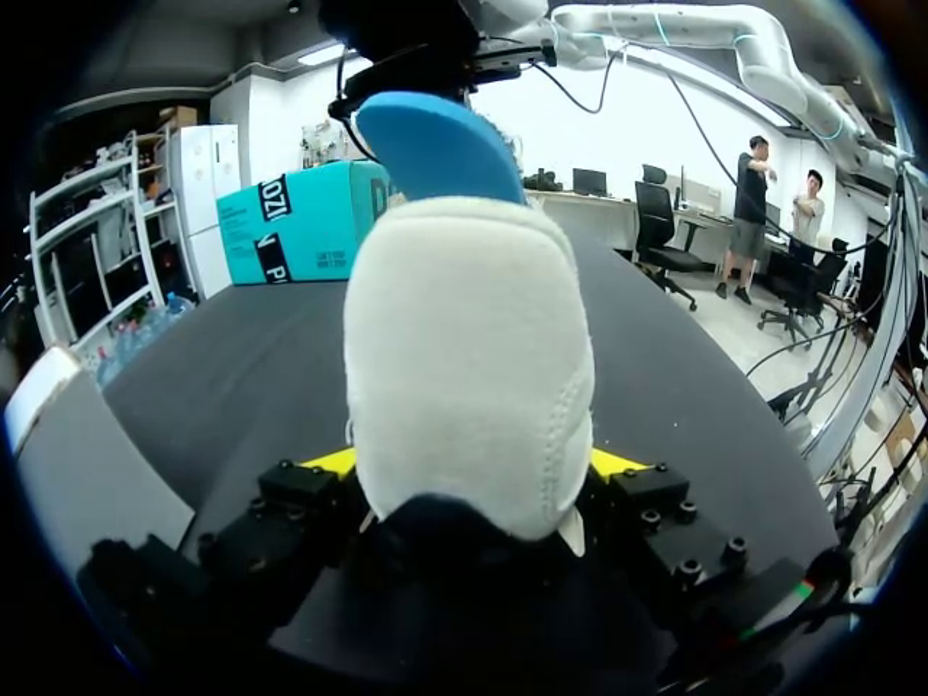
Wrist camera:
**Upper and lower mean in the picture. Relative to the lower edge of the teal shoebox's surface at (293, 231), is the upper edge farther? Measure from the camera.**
No.

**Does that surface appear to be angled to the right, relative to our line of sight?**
No.

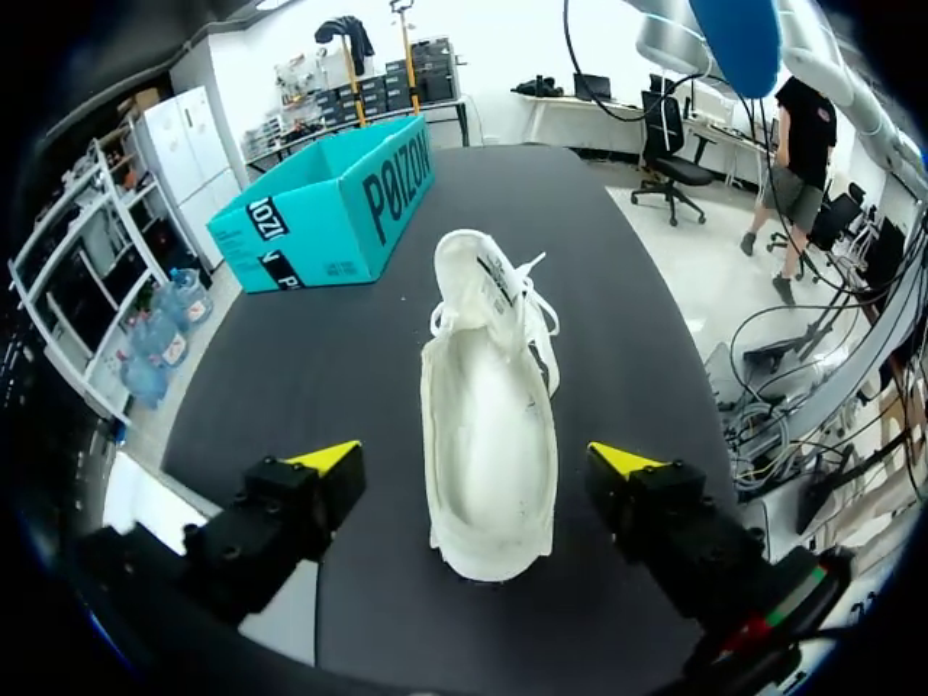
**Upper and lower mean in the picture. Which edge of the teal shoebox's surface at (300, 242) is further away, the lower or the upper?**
Lower.

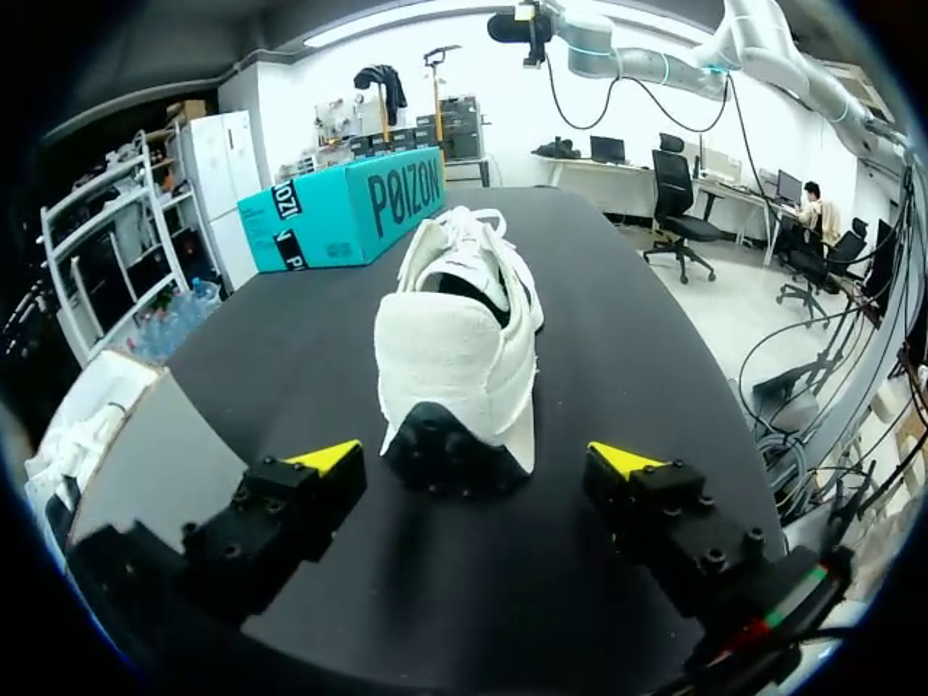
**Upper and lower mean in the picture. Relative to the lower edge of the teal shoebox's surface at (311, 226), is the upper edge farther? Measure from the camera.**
No.

